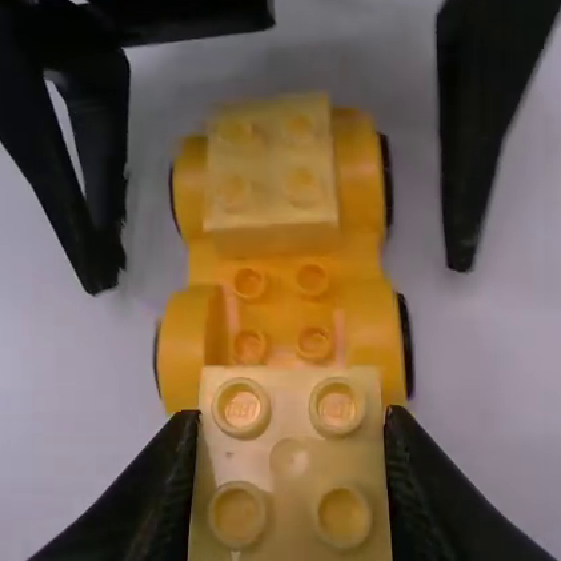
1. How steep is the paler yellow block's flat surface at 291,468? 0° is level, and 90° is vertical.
6°
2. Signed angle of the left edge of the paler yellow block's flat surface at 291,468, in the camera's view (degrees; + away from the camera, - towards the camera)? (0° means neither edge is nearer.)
1
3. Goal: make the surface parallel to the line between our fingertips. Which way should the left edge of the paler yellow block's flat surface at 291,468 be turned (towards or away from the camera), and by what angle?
turn it towards the camera by 1°
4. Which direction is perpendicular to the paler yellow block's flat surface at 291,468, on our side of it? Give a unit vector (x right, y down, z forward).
[-0.04, -0.37, -0.93]
